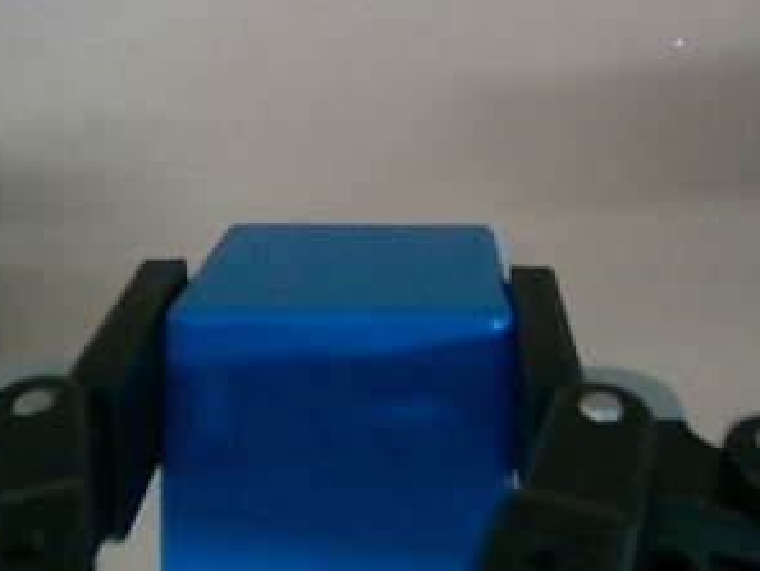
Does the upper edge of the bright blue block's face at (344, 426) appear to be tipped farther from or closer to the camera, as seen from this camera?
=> Closer to the camera
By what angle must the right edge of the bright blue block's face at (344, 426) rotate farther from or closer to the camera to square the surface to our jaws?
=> Turn it 1° farther from the camera
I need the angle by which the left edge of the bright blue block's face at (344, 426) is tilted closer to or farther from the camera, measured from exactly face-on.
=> 5° farther from the camera
